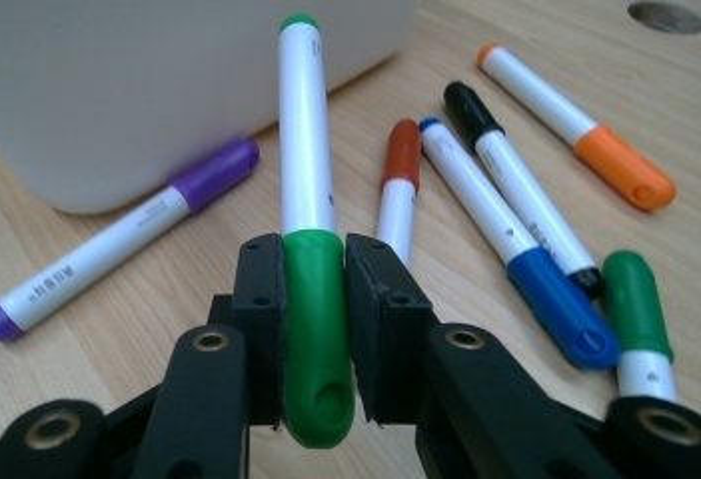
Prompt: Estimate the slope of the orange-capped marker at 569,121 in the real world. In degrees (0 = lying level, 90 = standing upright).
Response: 1°

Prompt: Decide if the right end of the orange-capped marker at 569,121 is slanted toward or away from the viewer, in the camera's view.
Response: toward the viewer

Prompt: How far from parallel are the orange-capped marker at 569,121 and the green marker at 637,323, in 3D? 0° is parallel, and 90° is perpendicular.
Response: 37°

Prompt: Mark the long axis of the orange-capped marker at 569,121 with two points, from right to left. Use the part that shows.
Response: 666,204 and 483,48

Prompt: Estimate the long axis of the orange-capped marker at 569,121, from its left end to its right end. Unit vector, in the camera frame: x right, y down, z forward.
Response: x=0.41, y=0.76, z=-0.50

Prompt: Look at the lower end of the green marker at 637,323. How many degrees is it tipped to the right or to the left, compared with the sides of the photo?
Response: 10° to the right

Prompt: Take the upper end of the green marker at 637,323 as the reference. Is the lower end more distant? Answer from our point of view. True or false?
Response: false

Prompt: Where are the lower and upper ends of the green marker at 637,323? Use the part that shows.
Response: 650,400 and 625,251

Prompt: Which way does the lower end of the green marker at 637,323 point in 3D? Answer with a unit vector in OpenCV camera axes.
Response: x=-0.21, y=0.78, z=-0.58

